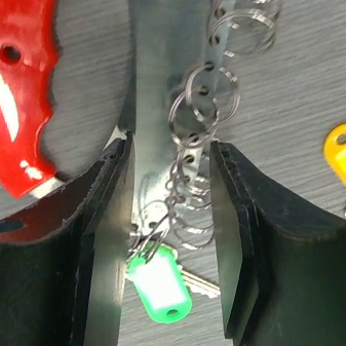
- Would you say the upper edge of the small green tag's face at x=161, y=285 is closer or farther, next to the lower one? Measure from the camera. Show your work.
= Normal (right, down, forward): x=0.16, y=0.51, z=-0.85
Result: closer
